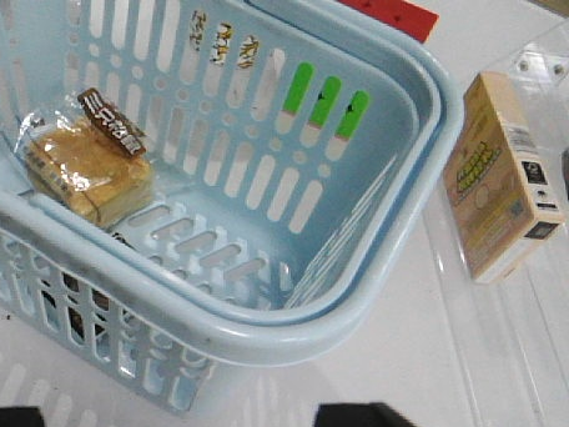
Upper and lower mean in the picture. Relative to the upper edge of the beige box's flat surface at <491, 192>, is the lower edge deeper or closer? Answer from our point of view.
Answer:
closer
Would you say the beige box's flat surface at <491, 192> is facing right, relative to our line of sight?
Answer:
no
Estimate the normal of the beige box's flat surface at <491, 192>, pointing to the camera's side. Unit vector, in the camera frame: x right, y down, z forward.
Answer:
(-0.96, -0.10, -0.28)
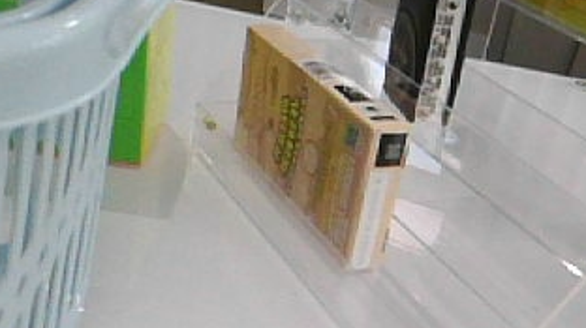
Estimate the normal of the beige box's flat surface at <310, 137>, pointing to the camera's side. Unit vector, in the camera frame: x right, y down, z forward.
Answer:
(-0.88, 0.06, -0.46)
